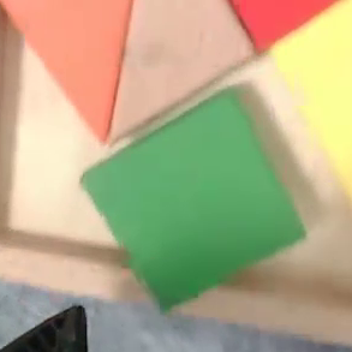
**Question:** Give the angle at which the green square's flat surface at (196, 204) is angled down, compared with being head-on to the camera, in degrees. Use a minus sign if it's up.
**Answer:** 23

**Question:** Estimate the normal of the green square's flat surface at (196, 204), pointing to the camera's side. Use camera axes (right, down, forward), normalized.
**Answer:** [-0.01, 0.34, -0.94]

